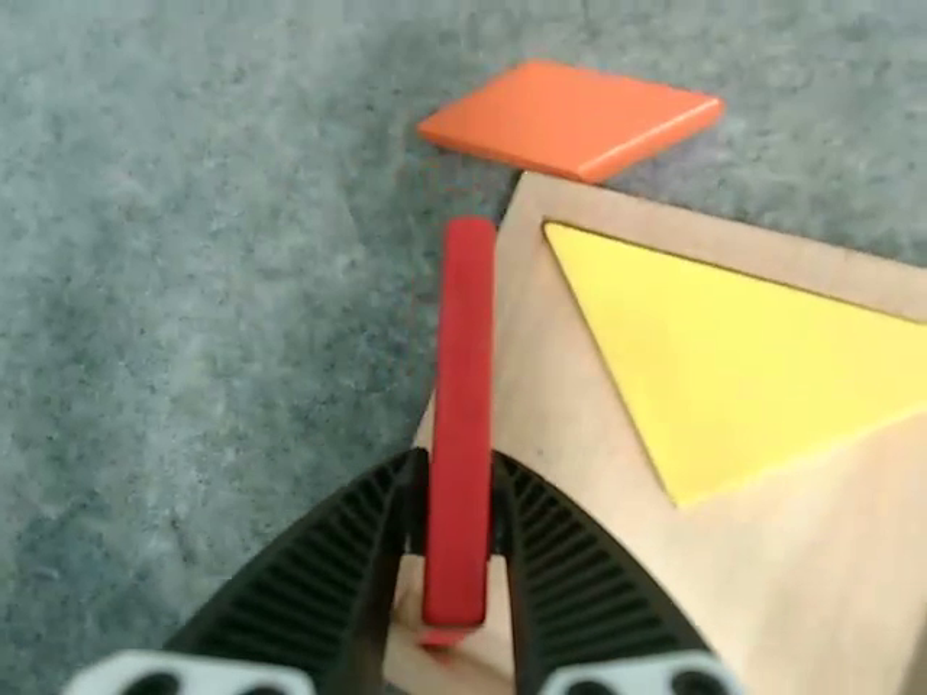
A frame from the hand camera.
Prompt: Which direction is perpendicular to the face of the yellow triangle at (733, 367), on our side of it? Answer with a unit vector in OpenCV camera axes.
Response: [-0.36, -0.22, -0.91]

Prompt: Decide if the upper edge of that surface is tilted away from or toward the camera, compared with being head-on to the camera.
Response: away

